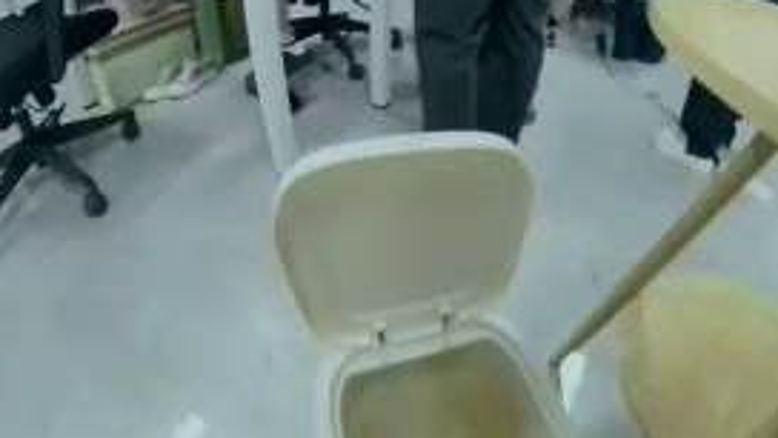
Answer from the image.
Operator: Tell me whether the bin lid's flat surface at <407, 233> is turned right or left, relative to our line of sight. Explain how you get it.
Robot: Normal (right, down, forward): (0.18, 0.74, -0.65)
Result: right
